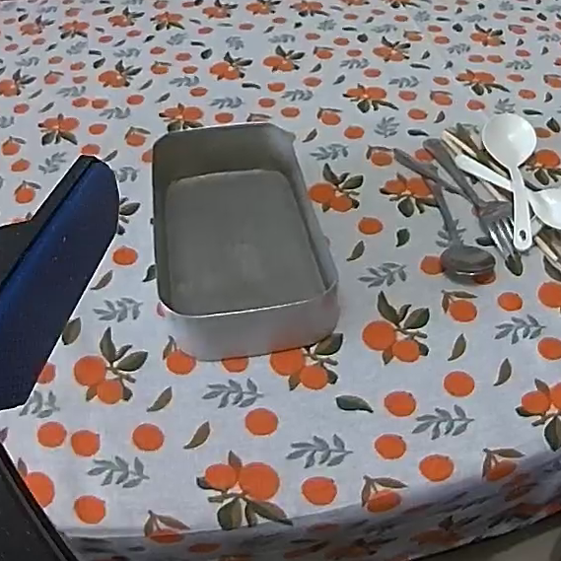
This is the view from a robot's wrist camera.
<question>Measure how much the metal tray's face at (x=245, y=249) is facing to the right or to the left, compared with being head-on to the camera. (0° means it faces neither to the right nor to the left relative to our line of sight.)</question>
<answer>5 deg left</answer>
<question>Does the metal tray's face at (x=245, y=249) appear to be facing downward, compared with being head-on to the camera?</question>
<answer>no</answer>
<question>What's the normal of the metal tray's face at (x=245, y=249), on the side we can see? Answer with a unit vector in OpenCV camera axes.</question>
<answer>x=-0.03, y=-0.63, z=-0.78</answer>
